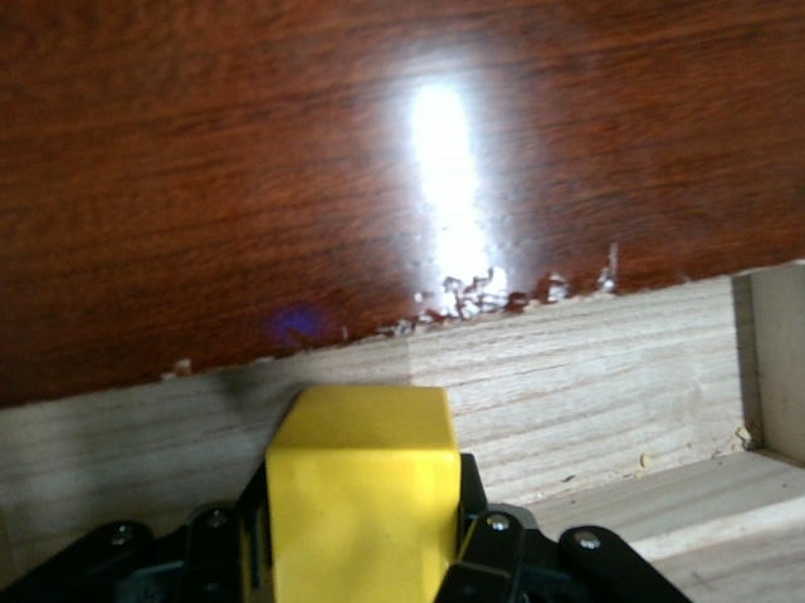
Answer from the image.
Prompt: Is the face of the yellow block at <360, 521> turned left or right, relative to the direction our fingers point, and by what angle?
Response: 2 degrees right.

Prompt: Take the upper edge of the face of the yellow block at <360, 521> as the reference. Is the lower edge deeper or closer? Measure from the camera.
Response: Deeper.

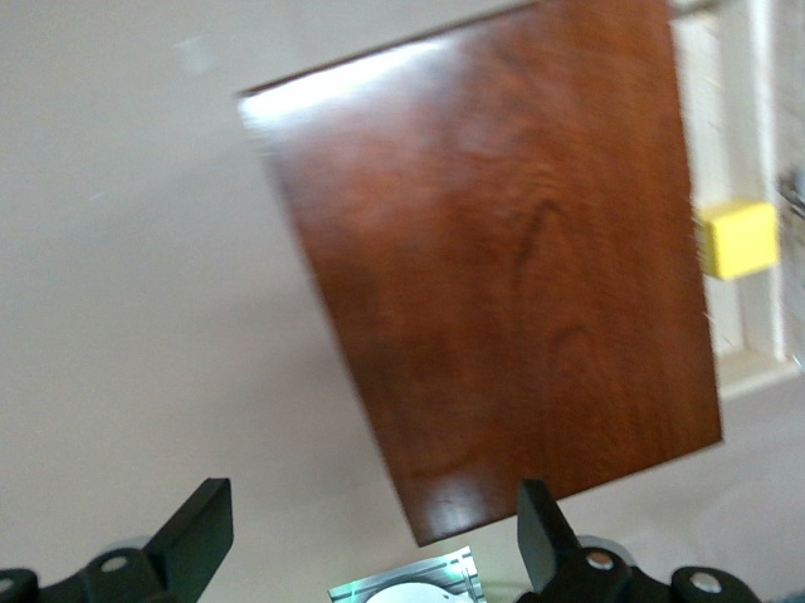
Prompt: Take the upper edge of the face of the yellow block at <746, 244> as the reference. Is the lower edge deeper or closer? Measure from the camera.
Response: Deeper.

